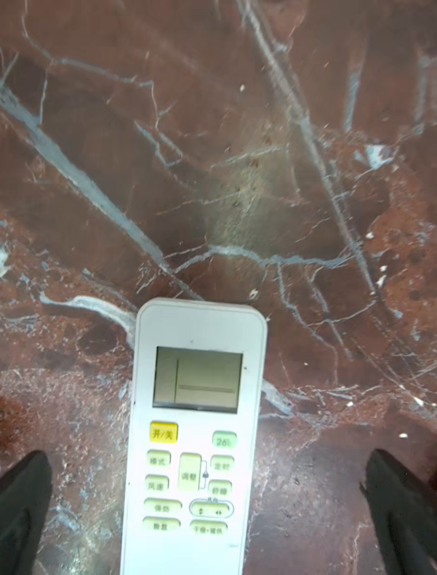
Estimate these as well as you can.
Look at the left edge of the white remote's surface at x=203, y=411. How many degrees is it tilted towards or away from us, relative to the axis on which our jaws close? 1 degree away
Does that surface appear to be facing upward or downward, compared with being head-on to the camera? down
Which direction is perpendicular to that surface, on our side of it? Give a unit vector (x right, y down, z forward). (0.02, 0.11, -0.99)
